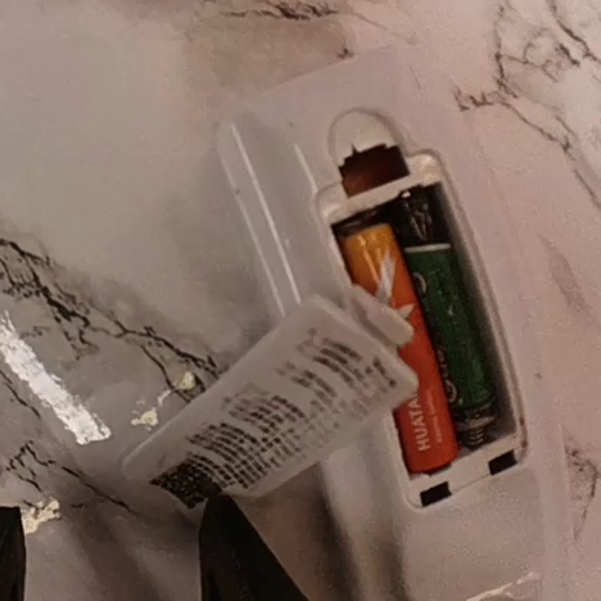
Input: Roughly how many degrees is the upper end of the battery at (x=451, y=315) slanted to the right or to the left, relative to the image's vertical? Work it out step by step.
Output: Ends: upper (x=405, y=192); lower (x=485, y=443)
Result: 18 degrees to the left
